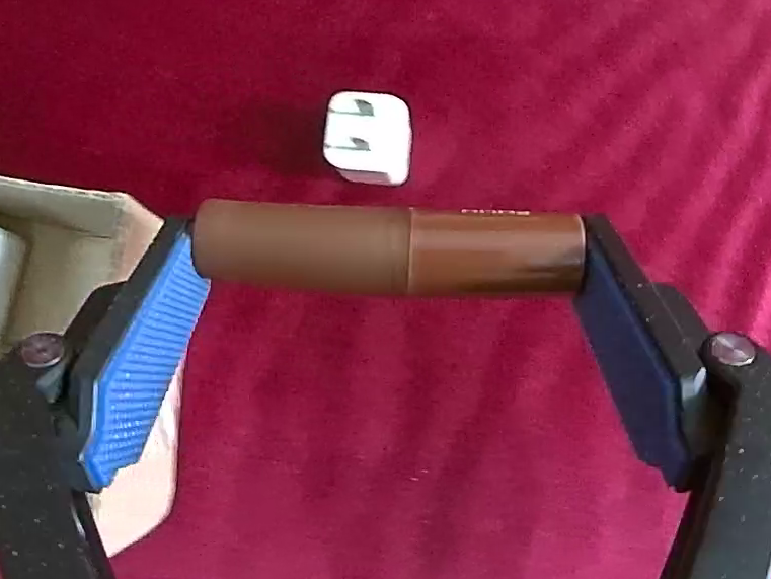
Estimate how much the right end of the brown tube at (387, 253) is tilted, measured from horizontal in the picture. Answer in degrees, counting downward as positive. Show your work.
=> Ends: right (585, 255); left (189, 238)
Result: 3
